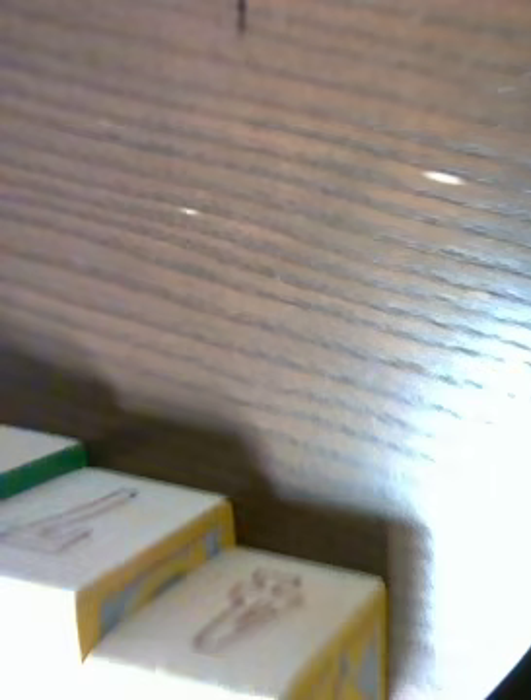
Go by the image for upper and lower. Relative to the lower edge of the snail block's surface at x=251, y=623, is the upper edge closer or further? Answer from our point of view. Further
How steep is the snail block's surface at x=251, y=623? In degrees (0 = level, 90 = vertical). 88 degrees
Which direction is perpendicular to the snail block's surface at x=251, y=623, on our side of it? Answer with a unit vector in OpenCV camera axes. x=0.03, y=-0.96, z=-0.29
